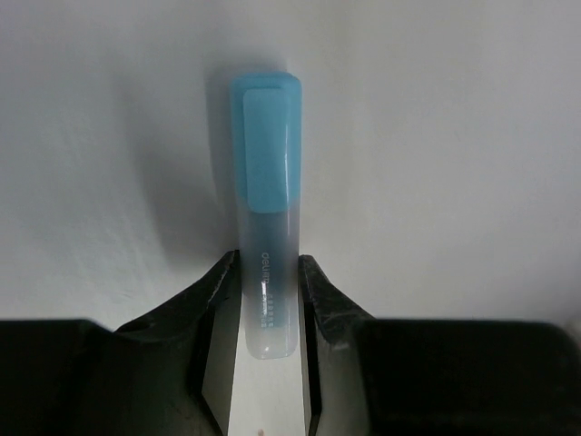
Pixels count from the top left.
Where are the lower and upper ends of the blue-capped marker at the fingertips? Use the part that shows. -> (270,358) and (265,72)
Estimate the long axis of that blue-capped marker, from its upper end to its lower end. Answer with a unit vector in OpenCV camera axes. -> x=-0.01, y=0.90, z=0.43
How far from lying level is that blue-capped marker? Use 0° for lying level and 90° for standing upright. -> 1 degree.
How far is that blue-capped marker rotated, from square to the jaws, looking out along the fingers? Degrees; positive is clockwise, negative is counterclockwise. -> 0
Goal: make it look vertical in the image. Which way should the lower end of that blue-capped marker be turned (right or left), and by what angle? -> Turn it left by 1 degree.
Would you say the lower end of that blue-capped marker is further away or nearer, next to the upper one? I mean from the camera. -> Further away.
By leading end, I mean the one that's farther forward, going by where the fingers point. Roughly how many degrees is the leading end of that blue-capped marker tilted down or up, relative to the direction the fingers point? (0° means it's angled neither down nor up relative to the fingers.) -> Up by 65 degrees.
